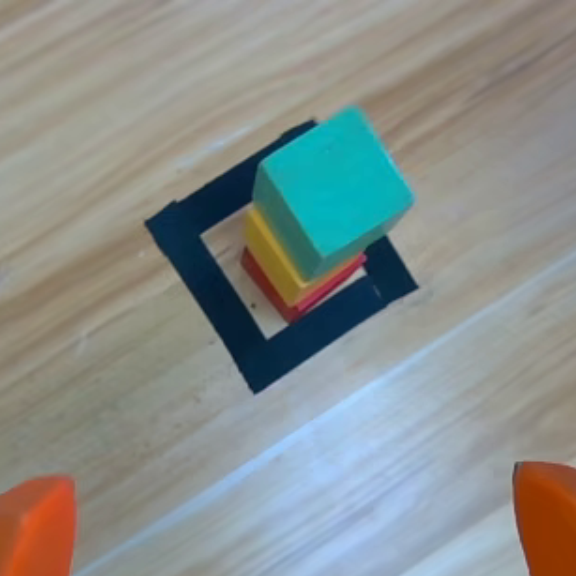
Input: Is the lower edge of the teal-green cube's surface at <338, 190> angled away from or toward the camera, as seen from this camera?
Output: toward the camera
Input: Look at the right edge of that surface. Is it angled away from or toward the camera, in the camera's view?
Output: away from the camera
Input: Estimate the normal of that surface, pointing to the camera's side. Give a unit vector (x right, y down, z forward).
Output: [0.13, -0.18, -0.97]
